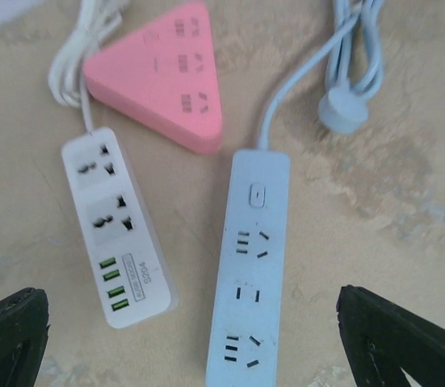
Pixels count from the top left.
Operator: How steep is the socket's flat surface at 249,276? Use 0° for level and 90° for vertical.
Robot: 1 degree.
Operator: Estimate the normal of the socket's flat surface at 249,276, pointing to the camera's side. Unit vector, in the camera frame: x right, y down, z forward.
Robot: [-0.02, -0.32, -0.95]
